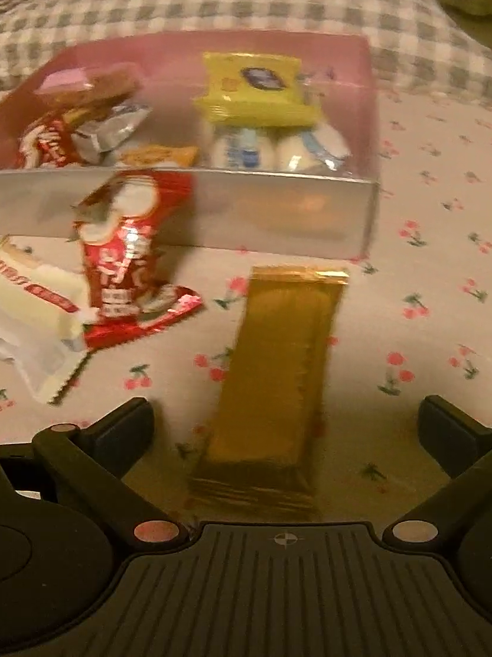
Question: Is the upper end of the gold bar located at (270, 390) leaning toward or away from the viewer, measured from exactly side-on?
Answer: away

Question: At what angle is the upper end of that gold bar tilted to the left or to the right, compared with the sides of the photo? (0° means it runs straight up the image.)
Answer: 11 degrees right

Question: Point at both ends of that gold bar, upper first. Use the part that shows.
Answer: (296, 260) and (244, 520)

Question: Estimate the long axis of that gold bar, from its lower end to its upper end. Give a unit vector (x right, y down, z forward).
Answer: x=0.21, y=-0.82, z=0.53

